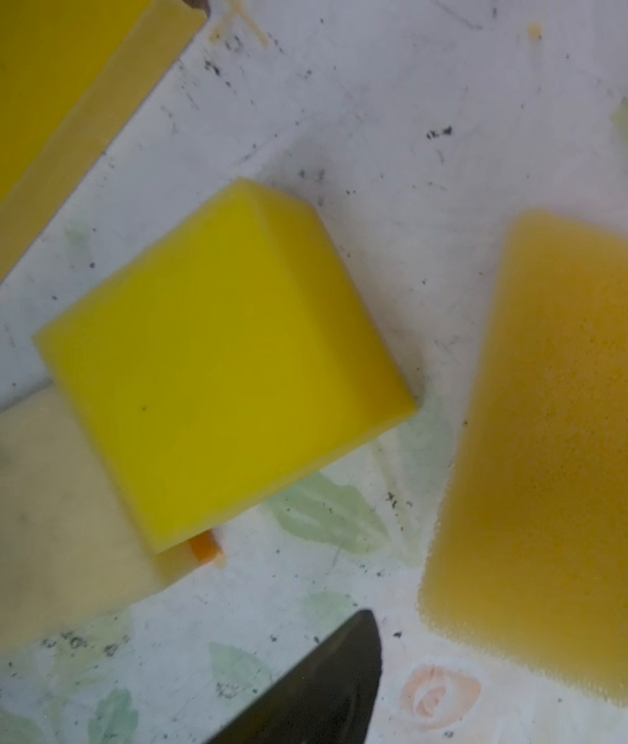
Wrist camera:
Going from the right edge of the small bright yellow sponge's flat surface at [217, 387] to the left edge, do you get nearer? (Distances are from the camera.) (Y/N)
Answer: N
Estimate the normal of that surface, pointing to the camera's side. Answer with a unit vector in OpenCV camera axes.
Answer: x=-0.64, y=0.13, z=-0.75
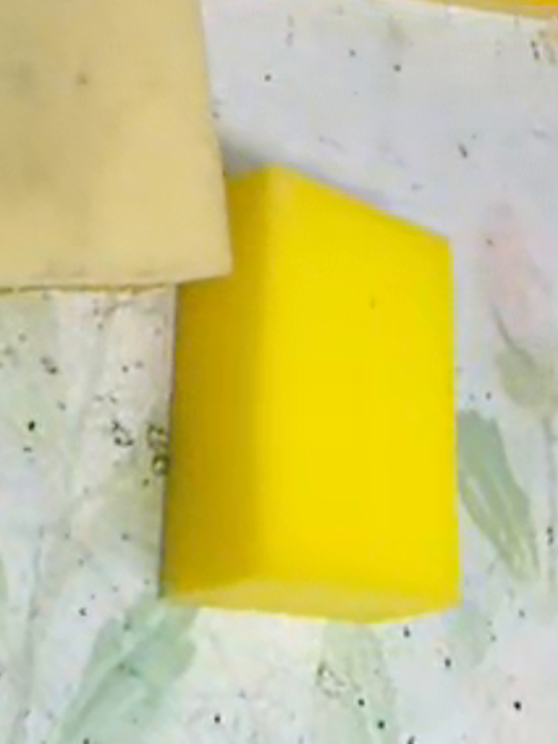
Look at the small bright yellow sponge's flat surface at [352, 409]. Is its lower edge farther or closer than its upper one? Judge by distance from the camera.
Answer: Closer.
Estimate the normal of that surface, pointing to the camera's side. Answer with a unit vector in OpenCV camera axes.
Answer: x=0.74, y=-0.17, z=-0.65
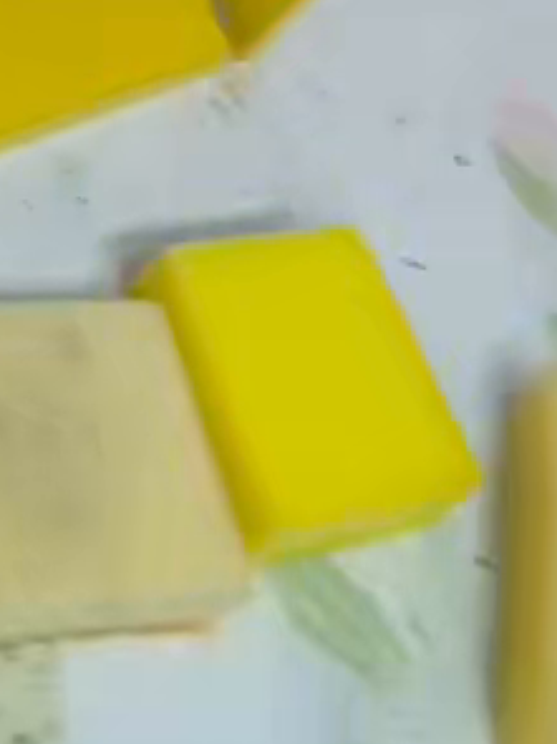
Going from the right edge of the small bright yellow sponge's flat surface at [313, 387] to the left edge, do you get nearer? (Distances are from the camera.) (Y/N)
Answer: Y
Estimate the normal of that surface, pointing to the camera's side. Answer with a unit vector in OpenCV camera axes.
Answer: x=0.56, y=-0.42, z=-0.71
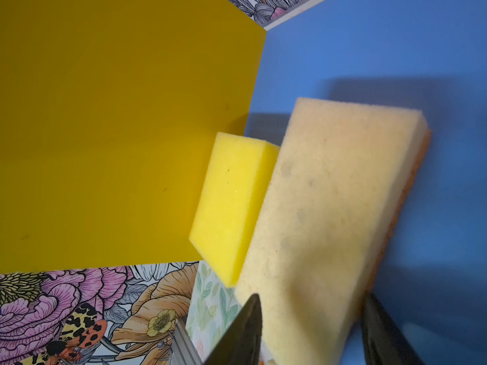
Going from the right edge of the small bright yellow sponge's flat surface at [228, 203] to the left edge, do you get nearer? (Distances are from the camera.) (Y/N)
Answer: N
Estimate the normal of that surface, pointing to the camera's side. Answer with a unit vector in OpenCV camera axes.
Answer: x=-0.83, y=-0.17, z=-0.52
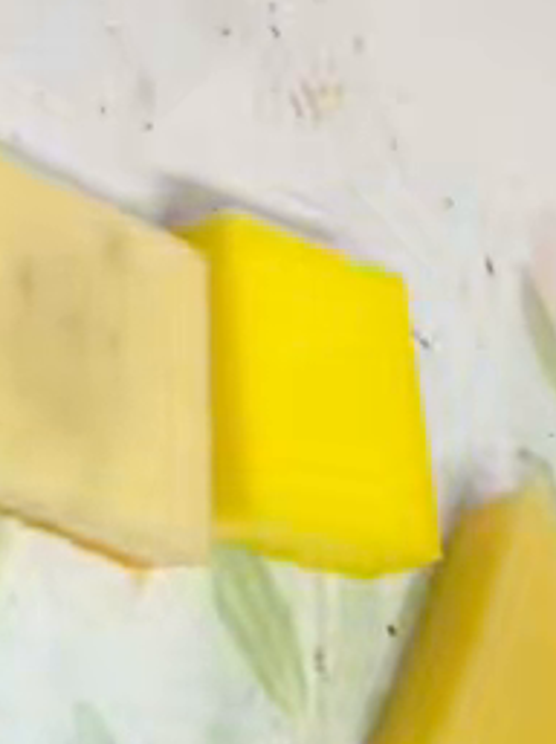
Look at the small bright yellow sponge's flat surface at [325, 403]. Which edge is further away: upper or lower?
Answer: The upper edge.
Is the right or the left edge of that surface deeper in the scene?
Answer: The right edge.
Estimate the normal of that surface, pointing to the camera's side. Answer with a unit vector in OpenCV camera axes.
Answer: x=0.78, y=-0.18, z=-0.59
